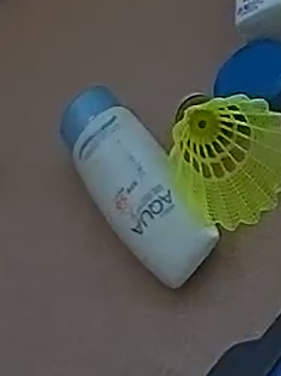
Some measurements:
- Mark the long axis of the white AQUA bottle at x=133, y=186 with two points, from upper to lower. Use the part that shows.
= x=82, y=92 and x=190, y=277
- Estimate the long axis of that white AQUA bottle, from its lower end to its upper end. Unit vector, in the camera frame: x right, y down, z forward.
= x=-0.38, y=-0.59, z=0.71
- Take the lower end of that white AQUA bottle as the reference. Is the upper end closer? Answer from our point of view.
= no
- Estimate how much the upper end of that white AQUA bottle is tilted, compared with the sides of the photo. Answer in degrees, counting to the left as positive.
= 30
